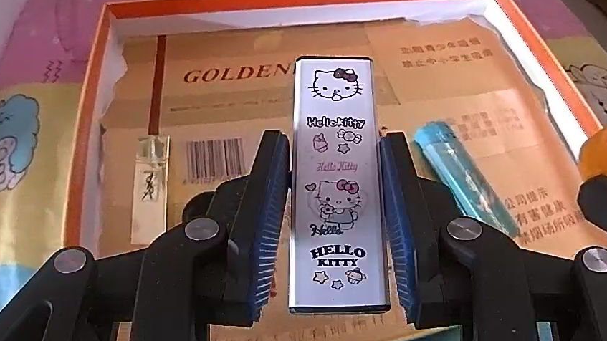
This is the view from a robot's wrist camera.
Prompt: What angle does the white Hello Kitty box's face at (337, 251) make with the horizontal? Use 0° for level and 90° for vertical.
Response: 15 degrees.

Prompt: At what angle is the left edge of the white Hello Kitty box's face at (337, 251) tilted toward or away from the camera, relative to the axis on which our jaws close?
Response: Toward the camera by 1 degree.

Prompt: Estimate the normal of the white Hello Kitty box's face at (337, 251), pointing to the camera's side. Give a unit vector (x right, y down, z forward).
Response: [-0.04, -0.29, -0.96]

